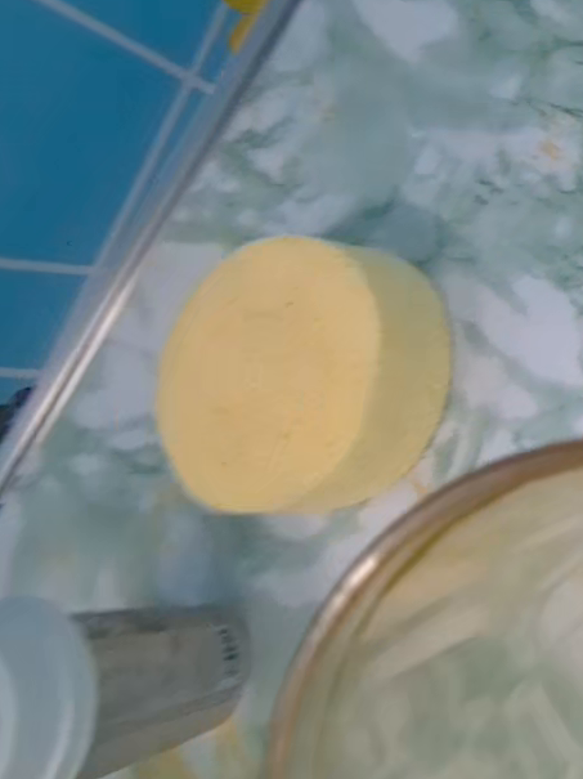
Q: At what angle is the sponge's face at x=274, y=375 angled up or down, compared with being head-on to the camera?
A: 7 deg up.
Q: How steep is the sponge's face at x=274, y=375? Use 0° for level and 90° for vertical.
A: 1 deg.
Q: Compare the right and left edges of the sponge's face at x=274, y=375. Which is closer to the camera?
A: Right.
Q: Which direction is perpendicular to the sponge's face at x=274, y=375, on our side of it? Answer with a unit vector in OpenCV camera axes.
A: [-0.75, -0.07, -0.66]
